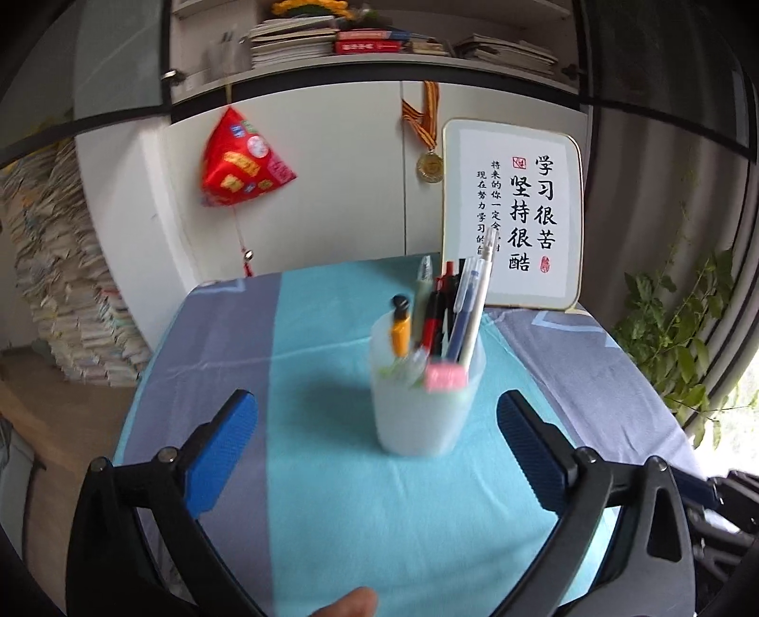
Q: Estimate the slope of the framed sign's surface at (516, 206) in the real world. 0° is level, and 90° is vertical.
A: 65 degrees.
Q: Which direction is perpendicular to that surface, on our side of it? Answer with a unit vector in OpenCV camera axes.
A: [-0.16, 0.20, -0.97]
